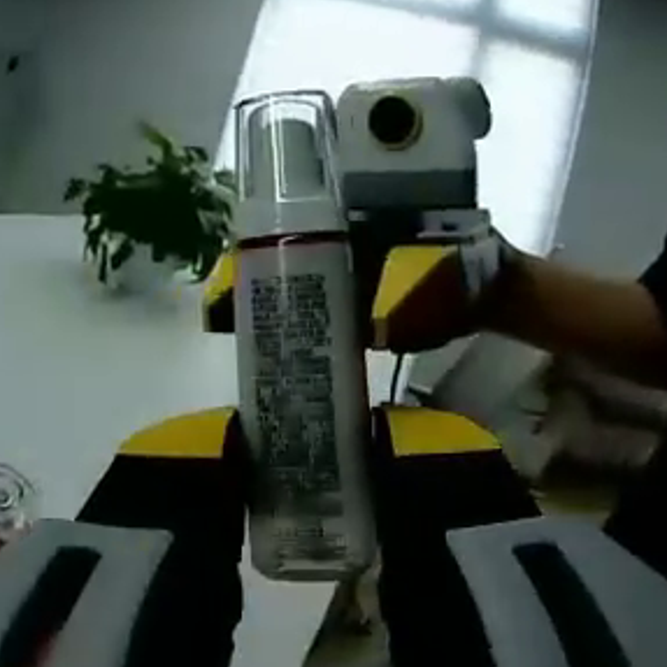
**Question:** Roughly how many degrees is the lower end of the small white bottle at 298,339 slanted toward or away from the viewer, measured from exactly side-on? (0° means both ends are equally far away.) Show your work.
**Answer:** Ends: lower 323,580; upper 276,93
Axis, upper to lower (right, down, forward): x=0.11, y=0.99, z=-0.03
Result: 2 degrees toward

